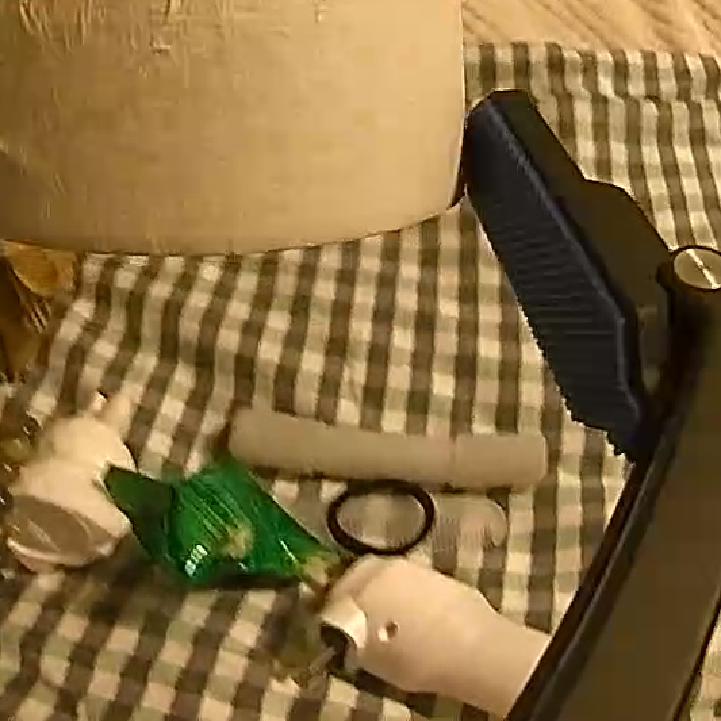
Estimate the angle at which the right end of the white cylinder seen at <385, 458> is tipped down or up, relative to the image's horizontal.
Down by 5 degrees.
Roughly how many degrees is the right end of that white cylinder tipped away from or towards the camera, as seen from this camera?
Towards the camera by 3 degrees.
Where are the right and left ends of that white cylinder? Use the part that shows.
<546, 467> and <226, 436>
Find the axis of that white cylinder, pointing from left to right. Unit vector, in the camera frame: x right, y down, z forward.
[0.99, 0.13, -0.09]
